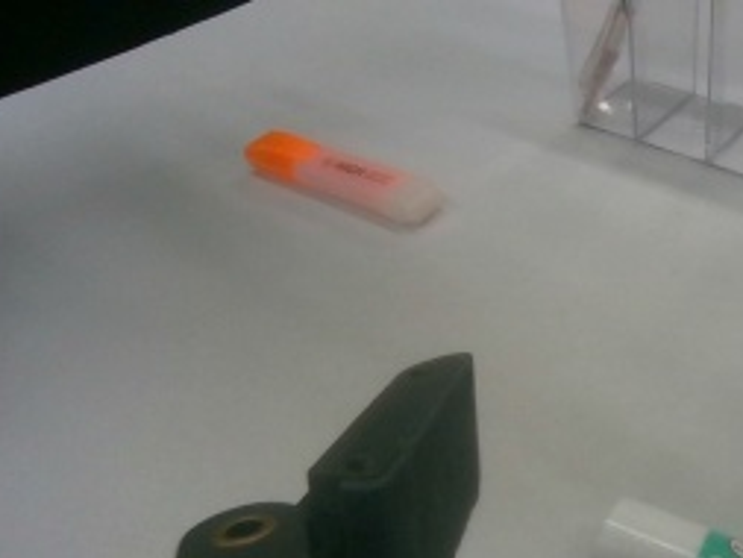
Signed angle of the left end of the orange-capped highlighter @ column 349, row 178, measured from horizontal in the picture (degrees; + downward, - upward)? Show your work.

Ends: left column 247, row 143; right column 440, row 209
Result: -19

